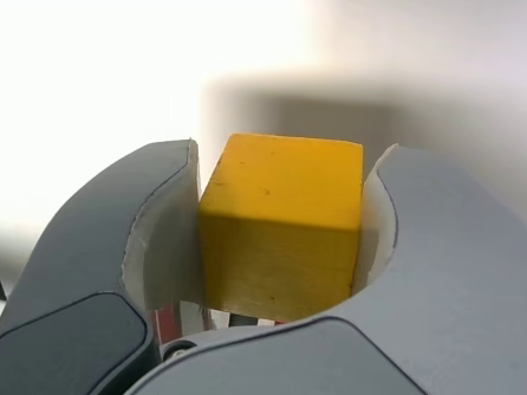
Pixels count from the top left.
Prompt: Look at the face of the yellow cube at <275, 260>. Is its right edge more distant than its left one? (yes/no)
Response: no

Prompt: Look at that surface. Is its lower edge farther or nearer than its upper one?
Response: farther

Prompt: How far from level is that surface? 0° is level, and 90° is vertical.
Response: 4 deg

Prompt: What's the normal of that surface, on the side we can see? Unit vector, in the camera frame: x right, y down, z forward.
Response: x=-0.18, y=0.54, z=-0.82

